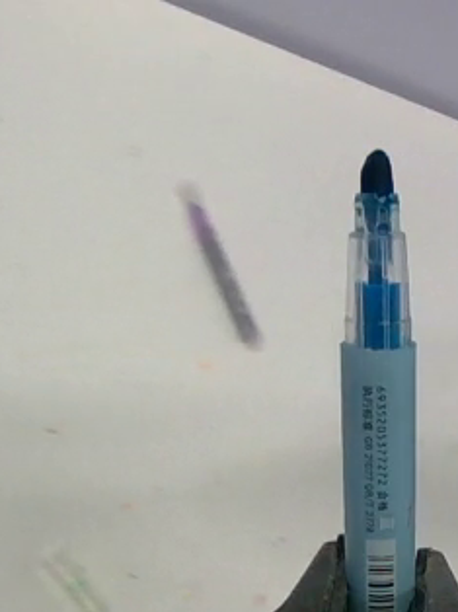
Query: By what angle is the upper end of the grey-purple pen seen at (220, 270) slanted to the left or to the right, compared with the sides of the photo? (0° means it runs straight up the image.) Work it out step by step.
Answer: Ends: upper (184, 186); lower (255, 349)
Result: Left by 24°
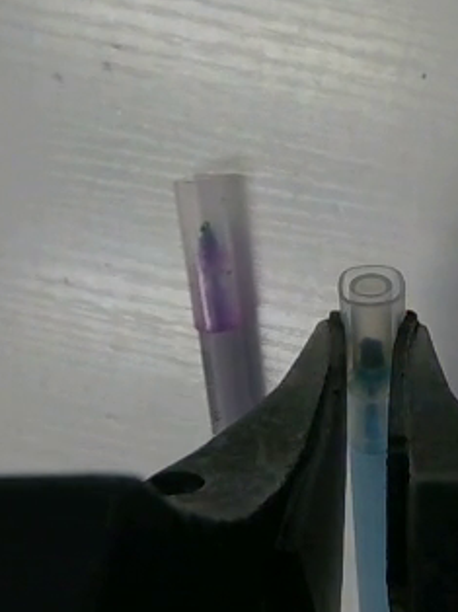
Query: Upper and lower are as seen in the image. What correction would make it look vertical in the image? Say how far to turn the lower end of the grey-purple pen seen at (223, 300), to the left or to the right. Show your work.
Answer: Ends: lower (239, 428); upper (207, 173)
Result: Turn it left by 7°
